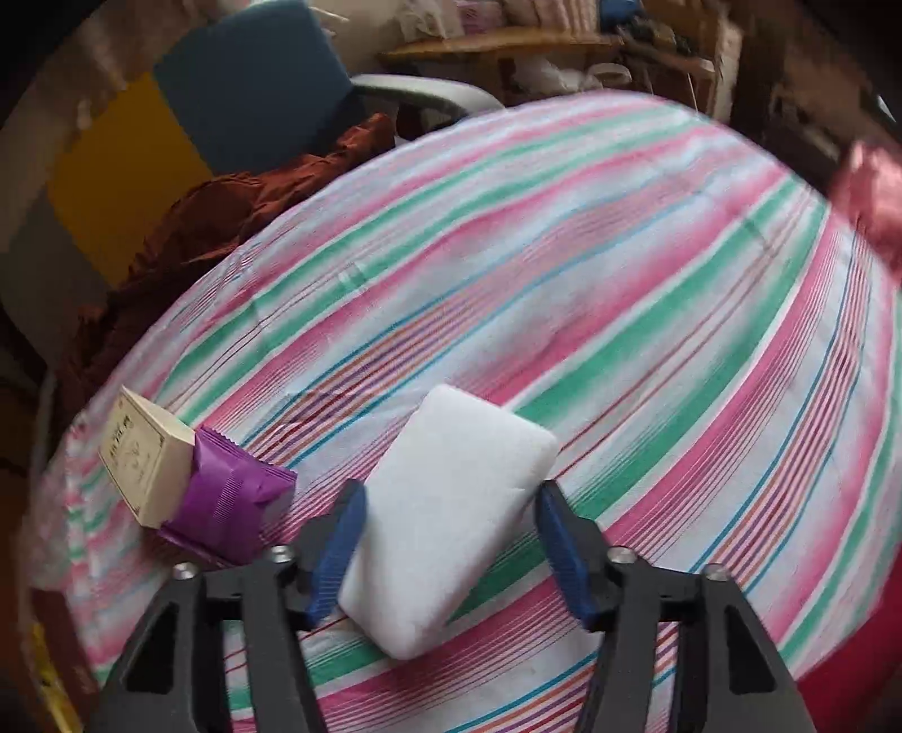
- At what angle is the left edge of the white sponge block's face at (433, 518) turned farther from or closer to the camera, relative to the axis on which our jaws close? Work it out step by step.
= Normal (right, down, forward): x=-0.28, y=-0.47, z=-0.84
Line between the fingertips: x=1.00, y=0.00, z=0.01
Result: farther by 17 deg
